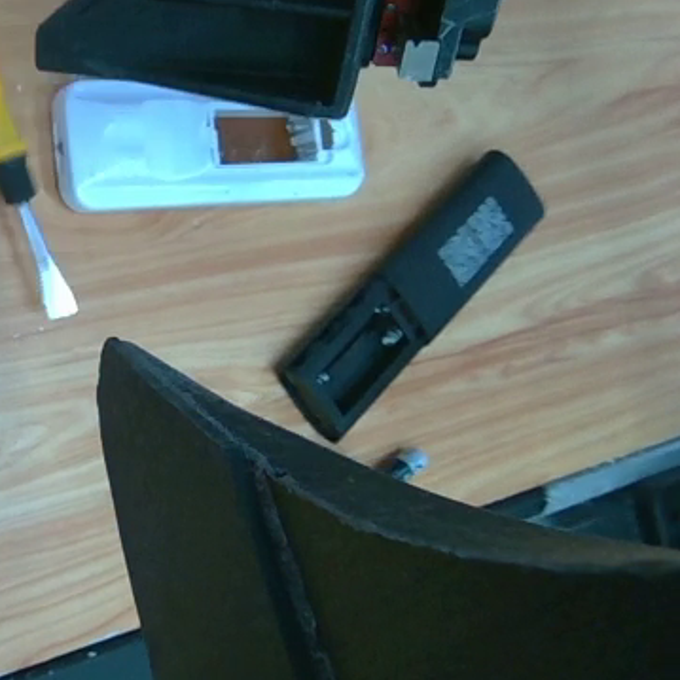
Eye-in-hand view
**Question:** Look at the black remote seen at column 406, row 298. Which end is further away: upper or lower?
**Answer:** Upper

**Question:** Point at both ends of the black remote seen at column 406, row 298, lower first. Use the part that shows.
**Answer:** column 300, row 417 and column 523, row 164

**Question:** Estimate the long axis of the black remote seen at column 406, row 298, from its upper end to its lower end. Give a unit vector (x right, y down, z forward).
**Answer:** x=-0.56, y=0.69, z=-0.46

